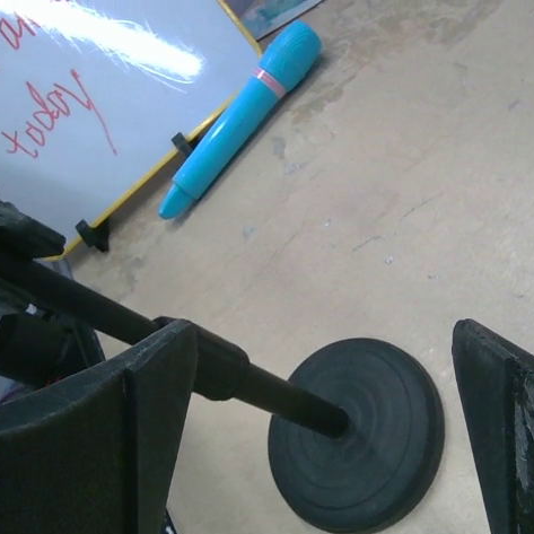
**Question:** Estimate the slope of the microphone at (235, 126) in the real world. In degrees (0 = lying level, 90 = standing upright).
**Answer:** 3°

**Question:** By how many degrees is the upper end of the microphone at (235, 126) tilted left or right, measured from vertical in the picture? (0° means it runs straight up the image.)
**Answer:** 39° right

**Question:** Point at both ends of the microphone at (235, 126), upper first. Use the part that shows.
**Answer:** (313, 30) and (161, 217)

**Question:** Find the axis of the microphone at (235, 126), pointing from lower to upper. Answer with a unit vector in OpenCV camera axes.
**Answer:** (0.63, -0.77, -0.12)

